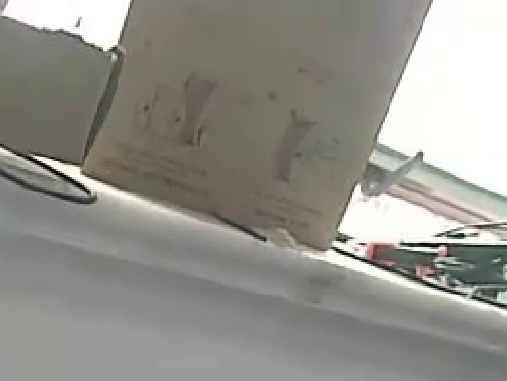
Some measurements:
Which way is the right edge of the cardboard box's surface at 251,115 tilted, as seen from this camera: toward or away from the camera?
away
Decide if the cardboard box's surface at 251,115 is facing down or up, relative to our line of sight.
down
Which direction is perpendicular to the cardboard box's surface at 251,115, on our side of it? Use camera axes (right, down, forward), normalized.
(0.52, 0.22, -0.83)
